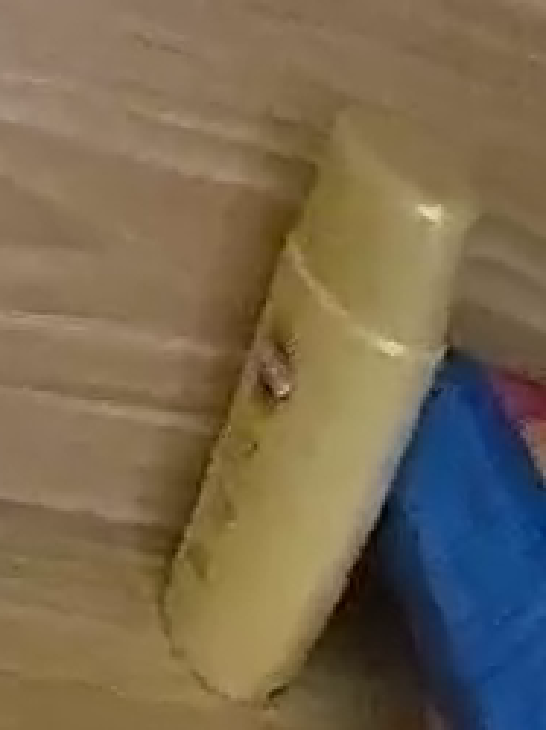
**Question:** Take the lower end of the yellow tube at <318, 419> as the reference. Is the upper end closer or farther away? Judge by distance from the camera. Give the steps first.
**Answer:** Ends: upper <406, 138>; lower <211, 695>
Axis, lower to upper (right, down, forward): x=0.32, y=-0.86, z=-0.41
Result: closer

